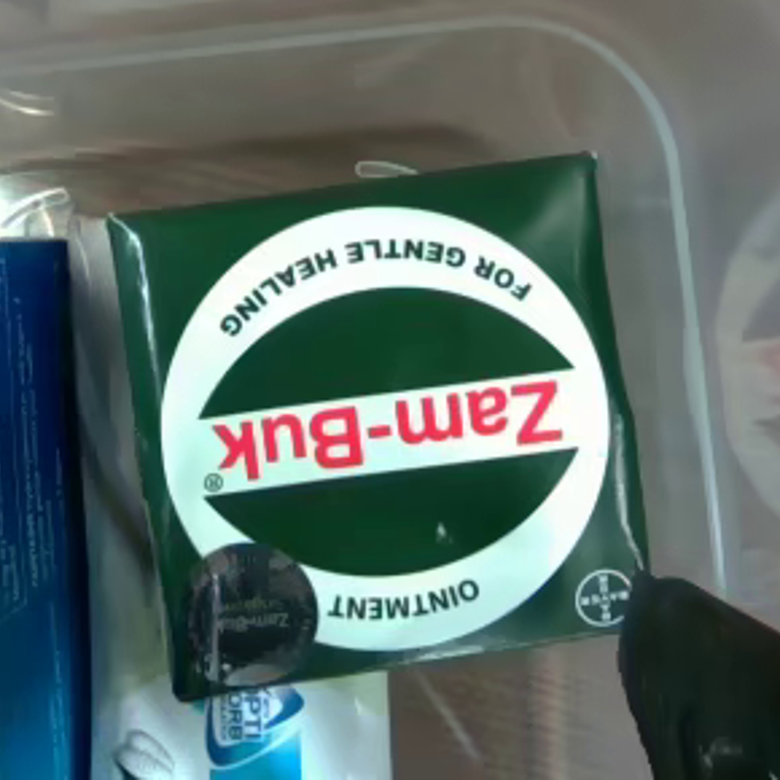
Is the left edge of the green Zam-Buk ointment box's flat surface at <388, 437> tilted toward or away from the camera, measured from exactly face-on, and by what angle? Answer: toward by 5°
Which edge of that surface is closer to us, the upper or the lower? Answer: upper
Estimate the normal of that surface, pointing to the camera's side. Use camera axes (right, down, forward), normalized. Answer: x=0.08, y=0.14, z=-0.99
